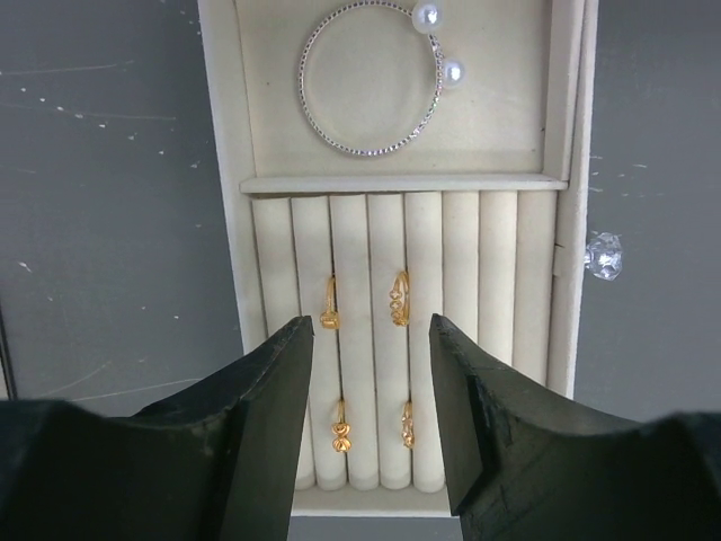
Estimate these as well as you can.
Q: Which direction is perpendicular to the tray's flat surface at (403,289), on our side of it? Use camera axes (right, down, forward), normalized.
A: (-0.09, 0.25, -0.96)
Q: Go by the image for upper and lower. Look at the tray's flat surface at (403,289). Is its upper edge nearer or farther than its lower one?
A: Nearer.
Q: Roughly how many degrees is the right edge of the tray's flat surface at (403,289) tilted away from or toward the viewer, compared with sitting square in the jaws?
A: 4 deg toward.
